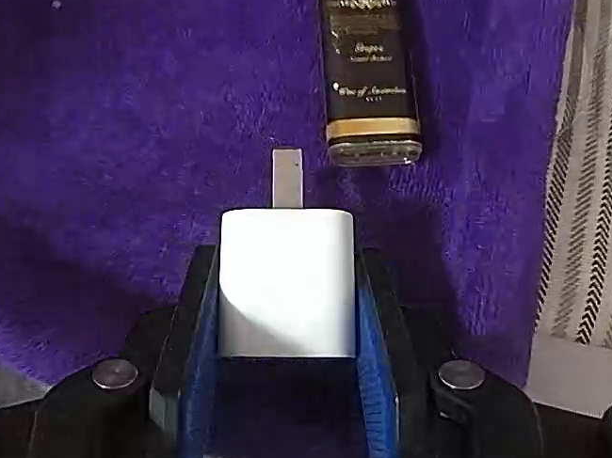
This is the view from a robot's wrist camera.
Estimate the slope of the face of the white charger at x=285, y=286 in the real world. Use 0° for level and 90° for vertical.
5°
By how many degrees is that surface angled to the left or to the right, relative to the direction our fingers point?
to the left by 9°
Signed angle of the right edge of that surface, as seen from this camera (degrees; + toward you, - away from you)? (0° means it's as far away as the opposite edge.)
8
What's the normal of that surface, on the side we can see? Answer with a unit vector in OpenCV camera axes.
(-0.10, -0.15, -0.98)
